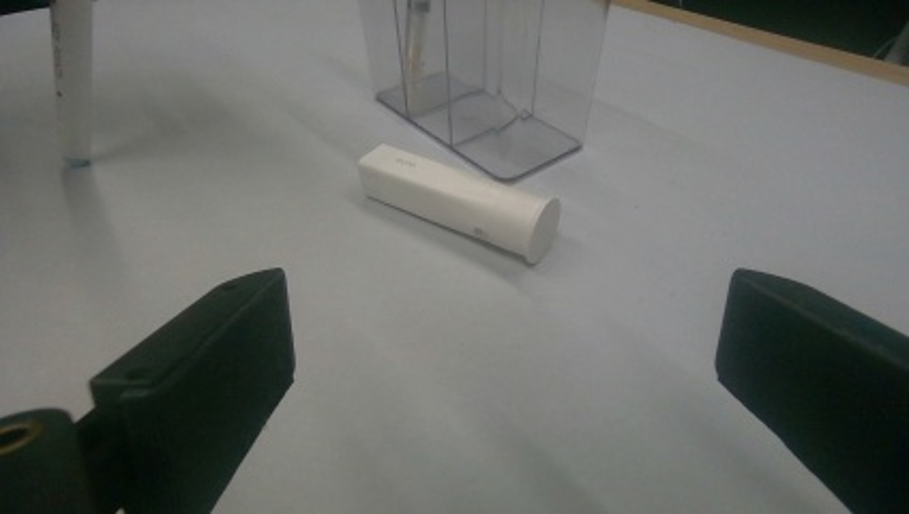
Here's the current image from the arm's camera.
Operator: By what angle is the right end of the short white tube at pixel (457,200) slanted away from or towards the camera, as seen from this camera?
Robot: Towards by 32 degrees.
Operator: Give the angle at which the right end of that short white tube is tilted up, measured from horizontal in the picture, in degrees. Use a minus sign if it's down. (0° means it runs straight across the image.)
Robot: -20
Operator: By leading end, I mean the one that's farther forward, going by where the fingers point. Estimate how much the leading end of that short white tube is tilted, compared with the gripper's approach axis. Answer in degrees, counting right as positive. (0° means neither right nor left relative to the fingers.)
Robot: -55
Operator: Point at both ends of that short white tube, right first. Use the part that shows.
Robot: (554,235) and (358,165)
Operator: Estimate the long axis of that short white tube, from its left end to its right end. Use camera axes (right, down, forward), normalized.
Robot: x=0.81, y=0.35, z=-0.48
